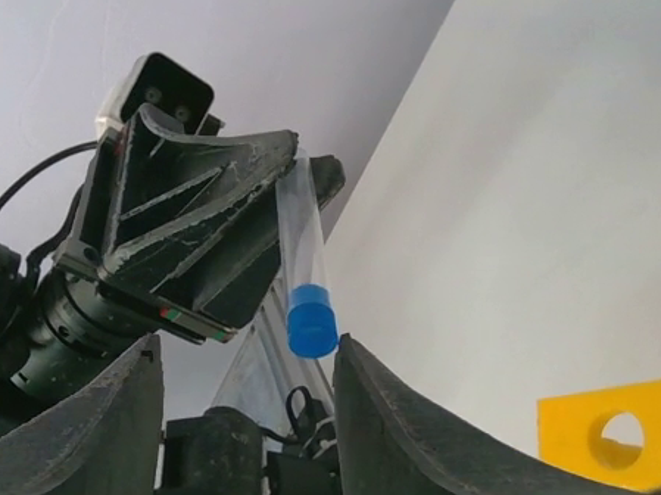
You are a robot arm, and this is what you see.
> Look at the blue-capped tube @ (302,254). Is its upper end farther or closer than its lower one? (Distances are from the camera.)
Farther.
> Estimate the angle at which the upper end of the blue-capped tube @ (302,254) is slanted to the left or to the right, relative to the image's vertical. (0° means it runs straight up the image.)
6° to the left.
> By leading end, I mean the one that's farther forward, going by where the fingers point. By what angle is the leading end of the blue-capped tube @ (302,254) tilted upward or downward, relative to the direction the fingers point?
9° downward.
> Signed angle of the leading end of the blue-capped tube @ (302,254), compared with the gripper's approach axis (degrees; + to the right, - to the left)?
-1
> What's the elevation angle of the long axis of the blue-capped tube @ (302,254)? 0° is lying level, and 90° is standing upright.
3°.
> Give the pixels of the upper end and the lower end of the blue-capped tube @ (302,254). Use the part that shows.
(291,150) and (313,357)
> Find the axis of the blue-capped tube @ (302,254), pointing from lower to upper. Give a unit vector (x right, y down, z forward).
(-0.10, -0.64, 0.76)
